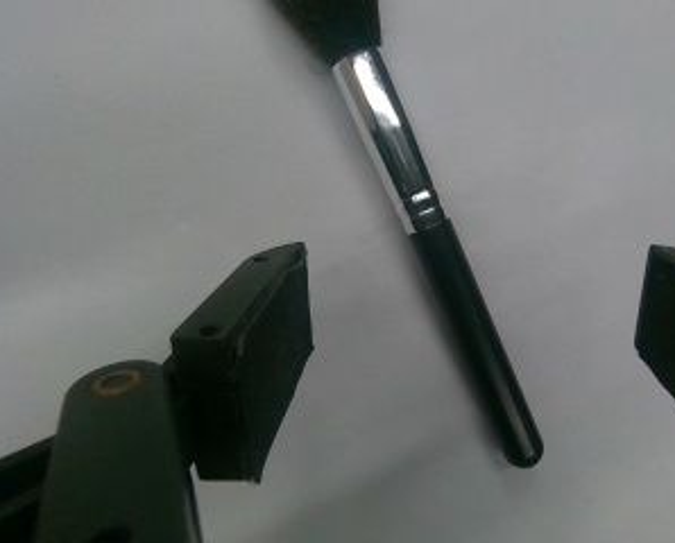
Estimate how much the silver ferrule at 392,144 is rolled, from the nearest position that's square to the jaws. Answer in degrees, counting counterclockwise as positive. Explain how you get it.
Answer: Ends: upper 354,53; lower 426,228
Axis, lower to upper (right, down, forward): [-0.40, -0.92, -0.06]
Fingers: [0.17, -0.30, 0.94]
Result: 23
